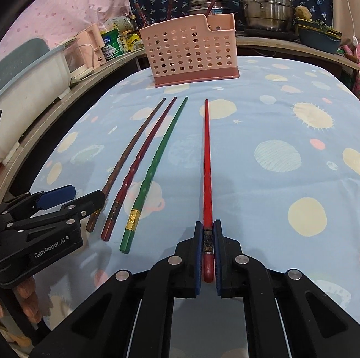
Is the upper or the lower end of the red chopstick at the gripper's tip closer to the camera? lower
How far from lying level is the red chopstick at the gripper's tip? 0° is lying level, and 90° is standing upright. 2°
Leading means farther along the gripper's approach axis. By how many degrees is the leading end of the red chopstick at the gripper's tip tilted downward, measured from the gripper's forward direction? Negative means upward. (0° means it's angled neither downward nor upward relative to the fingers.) -38
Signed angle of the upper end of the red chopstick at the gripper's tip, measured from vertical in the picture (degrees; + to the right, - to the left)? -1
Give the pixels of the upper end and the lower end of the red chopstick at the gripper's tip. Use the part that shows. [206, 99] and [209, 282]
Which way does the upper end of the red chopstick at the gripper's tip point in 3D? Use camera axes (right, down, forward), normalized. [0.09, -0.78, 0.63]
